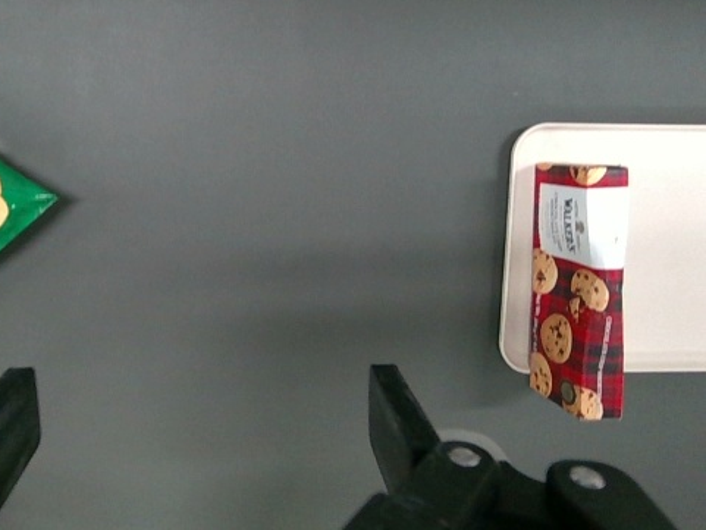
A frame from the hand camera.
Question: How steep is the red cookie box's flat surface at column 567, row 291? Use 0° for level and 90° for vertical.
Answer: 88°

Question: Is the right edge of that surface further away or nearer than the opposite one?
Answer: Nearer

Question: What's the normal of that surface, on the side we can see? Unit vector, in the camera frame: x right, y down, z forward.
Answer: [-0.98, 0.02, -0.21]

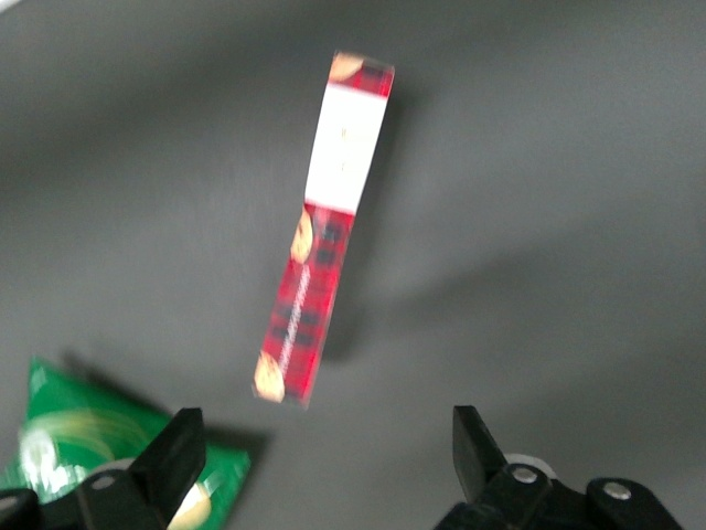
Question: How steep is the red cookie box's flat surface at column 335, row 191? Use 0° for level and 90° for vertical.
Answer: 1°

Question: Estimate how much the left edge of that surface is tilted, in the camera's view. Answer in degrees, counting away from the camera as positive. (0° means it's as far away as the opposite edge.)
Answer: 5

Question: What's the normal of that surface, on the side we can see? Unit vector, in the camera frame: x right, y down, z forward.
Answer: [-0.04, 0.16, -0.99]

